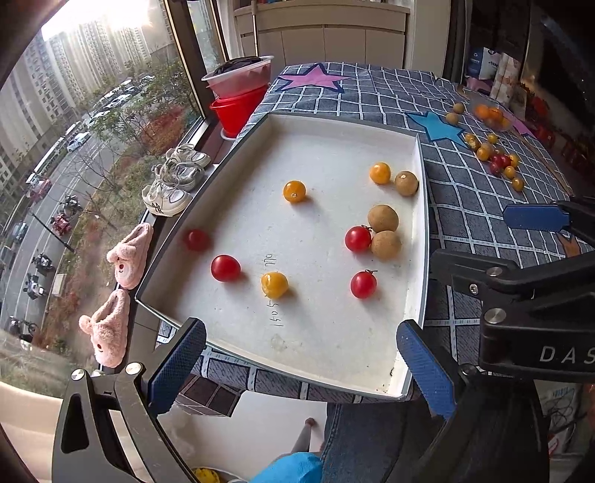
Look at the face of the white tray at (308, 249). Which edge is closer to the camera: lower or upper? Lower
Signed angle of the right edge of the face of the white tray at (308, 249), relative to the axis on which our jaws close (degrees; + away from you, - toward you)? -5
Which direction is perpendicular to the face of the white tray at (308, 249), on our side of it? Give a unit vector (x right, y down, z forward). [-0.08, -0.55, -0.83]
